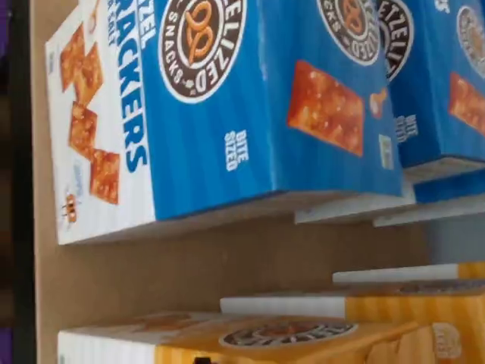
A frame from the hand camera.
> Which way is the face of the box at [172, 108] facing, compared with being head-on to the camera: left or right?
left
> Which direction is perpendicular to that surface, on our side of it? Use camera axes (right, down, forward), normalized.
(-0.76, -0.03, -0.65)
